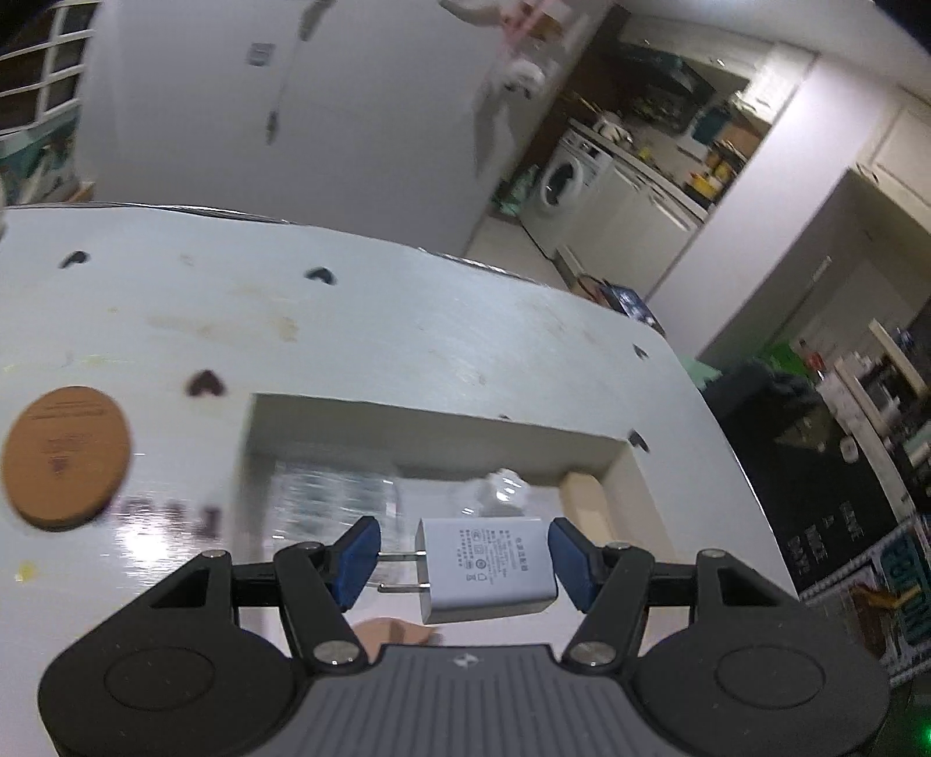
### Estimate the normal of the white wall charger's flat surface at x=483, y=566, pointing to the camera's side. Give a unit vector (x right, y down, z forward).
[0.16, -0.65, -0.74]

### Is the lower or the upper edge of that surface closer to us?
lower

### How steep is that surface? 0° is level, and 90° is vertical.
16 degrees

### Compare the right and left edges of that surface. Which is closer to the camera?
left

